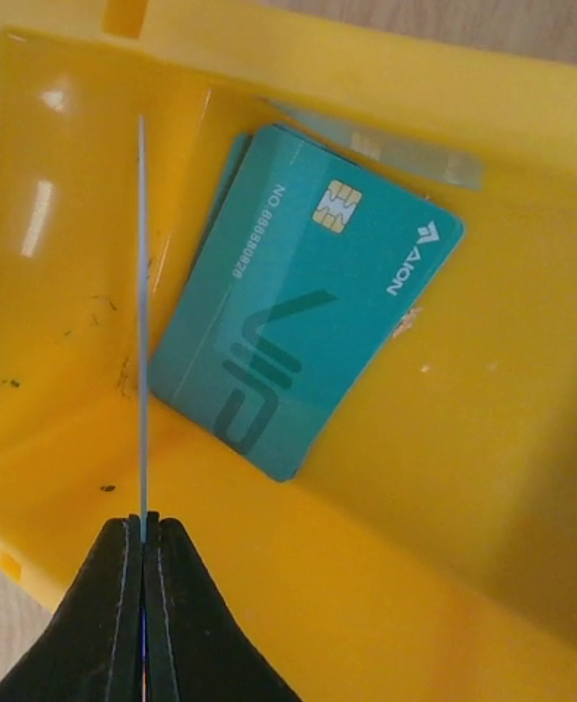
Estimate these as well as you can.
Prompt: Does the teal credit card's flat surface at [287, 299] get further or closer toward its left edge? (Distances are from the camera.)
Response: further

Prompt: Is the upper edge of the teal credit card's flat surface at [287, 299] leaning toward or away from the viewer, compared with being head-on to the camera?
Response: toward

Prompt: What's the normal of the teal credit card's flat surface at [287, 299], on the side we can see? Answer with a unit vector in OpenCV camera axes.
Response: x=-0.32, y=0.22, z=-0.92

